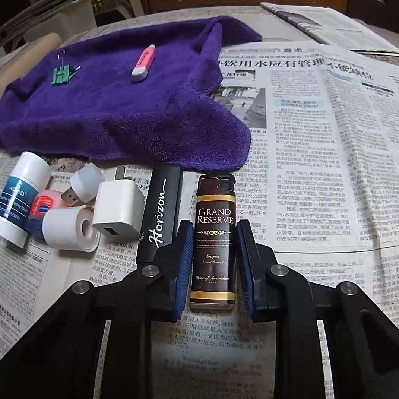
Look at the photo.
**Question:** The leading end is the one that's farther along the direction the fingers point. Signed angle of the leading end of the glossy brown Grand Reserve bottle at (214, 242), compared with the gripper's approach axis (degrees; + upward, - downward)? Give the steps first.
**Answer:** Ends: upper (218, 173); lower (210, 310)
Axis, lower to upper (right, down, forward): (0.09, -0.91, 0.40)
Fingers: (0.06, -0.38, 0.92)
Result: 44

